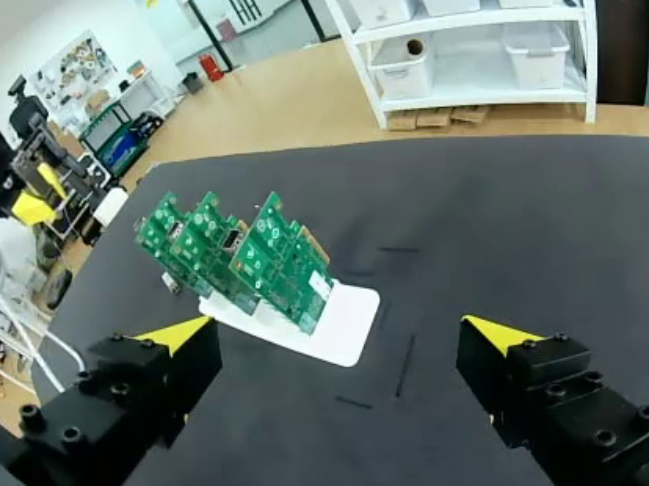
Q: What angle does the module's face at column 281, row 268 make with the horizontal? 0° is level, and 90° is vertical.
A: 90 degrees
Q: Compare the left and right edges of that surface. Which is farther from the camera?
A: right
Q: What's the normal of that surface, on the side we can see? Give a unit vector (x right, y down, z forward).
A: [0.83, 0.10, -0.55]
